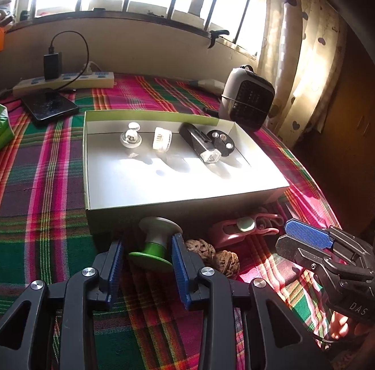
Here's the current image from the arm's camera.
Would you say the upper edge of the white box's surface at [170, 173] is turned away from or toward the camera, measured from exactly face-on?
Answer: Away from the camera
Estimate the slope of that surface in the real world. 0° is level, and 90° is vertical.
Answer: 1°
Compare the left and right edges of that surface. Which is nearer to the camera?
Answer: The left edge
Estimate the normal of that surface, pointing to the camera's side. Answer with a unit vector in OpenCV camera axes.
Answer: x=0.35, y=-0.64, z=-0.69
